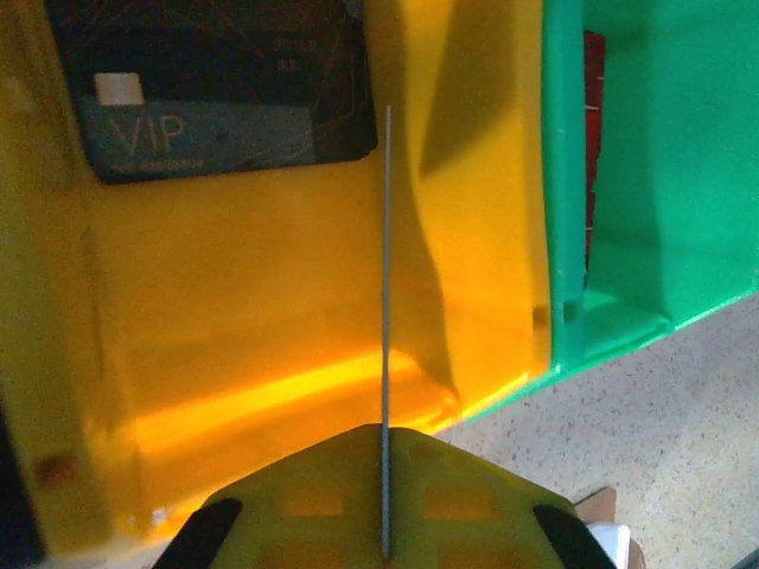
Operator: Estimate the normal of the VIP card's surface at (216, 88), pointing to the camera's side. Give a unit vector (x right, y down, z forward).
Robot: (0.47, 0.18, -0.87)
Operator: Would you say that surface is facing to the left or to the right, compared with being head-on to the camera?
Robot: To the right.
